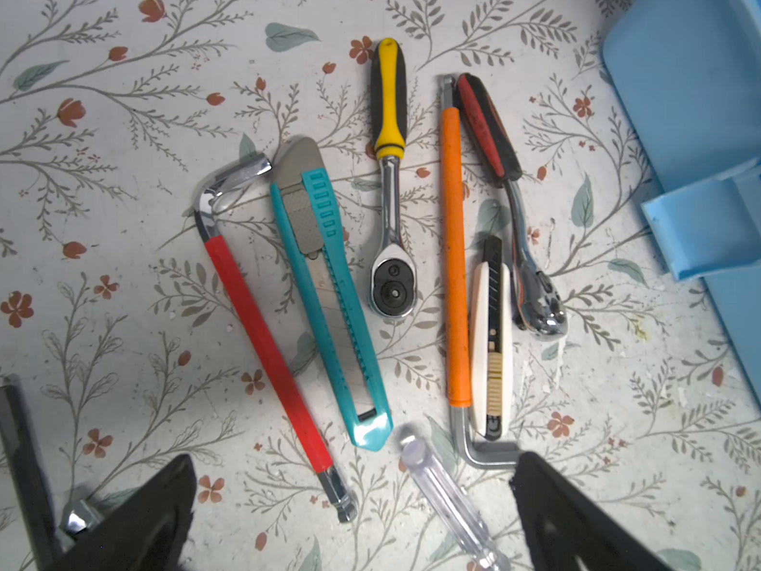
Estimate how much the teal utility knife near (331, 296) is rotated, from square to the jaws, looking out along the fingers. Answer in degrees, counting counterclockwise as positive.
18
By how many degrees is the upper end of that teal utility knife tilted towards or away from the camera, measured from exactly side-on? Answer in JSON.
{"direction": "none", "degrees": 0}
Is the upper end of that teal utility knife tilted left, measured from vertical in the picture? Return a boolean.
true
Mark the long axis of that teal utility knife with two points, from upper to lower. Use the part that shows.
(288, 141) and (374, 451)
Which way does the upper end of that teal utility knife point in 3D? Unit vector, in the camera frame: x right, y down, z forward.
x=-0.28, y=-0.96, z=-0.02
